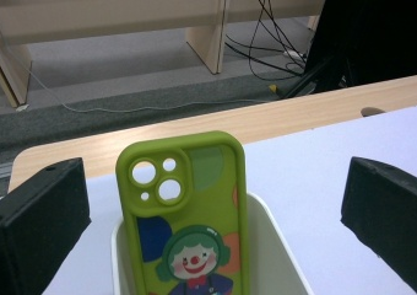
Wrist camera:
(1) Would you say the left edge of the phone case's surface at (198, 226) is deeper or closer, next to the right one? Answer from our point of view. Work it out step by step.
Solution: Normal (right, down, forward): [0.32, 0.22, -0.92]
Result: closer
